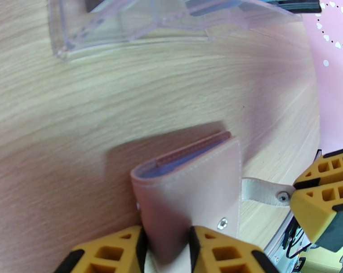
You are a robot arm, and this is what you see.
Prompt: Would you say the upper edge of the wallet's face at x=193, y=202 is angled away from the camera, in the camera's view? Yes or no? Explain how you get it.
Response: Normal (right, down, forward): (0.63, 0.08, -0.77)
Result: No

